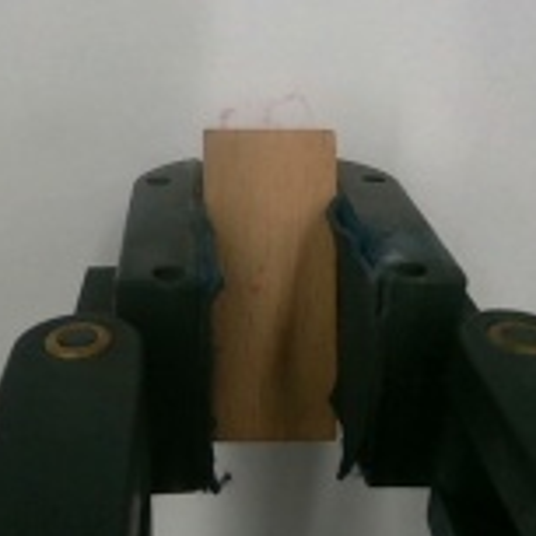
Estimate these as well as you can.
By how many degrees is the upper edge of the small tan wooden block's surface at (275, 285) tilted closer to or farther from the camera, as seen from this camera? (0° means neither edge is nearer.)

5° closer

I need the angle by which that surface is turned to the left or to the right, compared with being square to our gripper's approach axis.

0°

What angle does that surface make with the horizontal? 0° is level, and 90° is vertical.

5°

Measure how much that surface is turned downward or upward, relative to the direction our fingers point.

13° up

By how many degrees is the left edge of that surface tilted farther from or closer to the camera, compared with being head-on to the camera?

4° closer

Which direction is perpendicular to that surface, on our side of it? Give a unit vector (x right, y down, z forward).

x=0.05, y=0.07, z=-1.00

